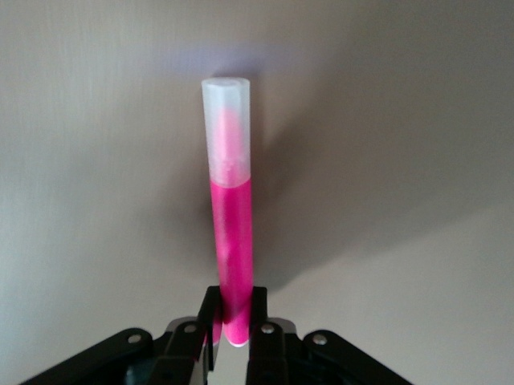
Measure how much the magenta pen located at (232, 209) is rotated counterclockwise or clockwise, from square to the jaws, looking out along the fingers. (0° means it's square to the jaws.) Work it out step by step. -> Ends: lower (240, 345); upper (224, 77)
Axis, upper to lower (right, down, forward): (0.02, 0.91, 0.42)
Fingers: (0.00, -0.11, 0.99)
Result: CCW by 1 deg
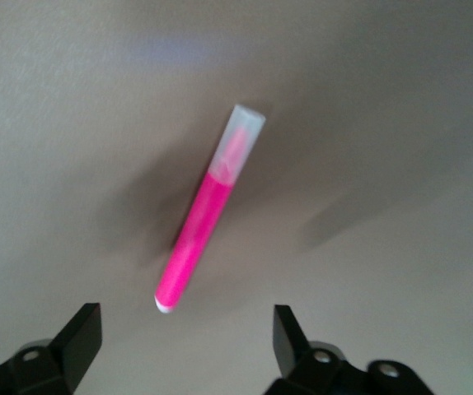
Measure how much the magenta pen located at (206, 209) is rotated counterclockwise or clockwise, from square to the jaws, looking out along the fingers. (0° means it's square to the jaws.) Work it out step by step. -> Ends: lower (159, 311); upper (252, 109)
Axis, upper to lower (right, down, forward): (-0.41, 0.83, 0.37)
Fingers: (-0.09, -0.11, 0.99)
Result: CW by 24 deg
